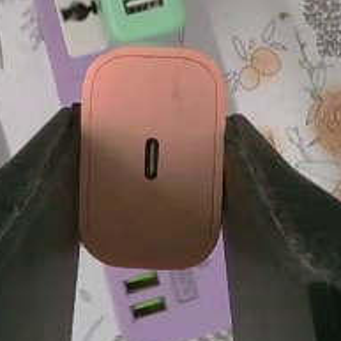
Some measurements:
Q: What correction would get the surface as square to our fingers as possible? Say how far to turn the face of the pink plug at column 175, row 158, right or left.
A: Turn it 3 degrees left
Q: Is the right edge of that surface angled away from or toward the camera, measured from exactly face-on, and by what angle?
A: 3 degrees away from the camera
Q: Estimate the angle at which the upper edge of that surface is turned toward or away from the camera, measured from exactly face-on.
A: 16 degrees toward the camera
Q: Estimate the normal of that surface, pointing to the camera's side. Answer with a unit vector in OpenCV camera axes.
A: (0.04, 0.29, -0.96)
